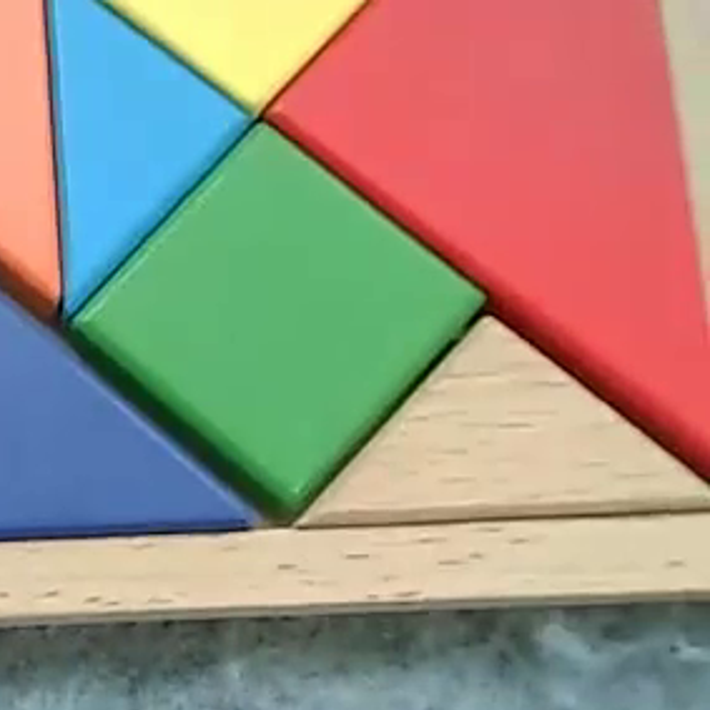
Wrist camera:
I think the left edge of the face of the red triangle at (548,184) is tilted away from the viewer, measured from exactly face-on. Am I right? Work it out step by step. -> Normal (right, down, forward): x=0.28, y=-0.37, z=-0.89
Result: no
